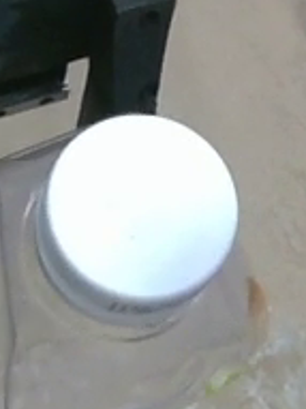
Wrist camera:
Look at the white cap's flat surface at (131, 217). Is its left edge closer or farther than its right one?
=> Closer
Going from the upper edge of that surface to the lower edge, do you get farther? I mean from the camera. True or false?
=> False
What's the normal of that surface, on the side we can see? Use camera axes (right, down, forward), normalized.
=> (0.19, -0.29, -0.94)
